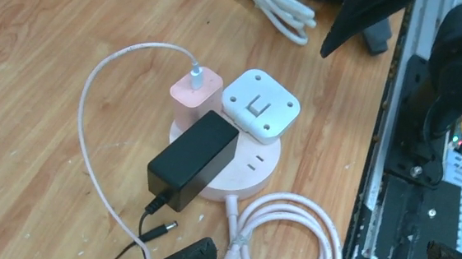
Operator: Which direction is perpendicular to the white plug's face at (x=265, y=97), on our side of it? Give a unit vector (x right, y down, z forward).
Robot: (0.08, -0.48, -0.87)
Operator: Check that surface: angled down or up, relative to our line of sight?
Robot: up
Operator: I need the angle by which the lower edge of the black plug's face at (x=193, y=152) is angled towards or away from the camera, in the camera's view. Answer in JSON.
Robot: {"direction": "towards", "degrees": 28}
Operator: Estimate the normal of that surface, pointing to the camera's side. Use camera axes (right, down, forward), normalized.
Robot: (0.13, -0.52, -0.84)
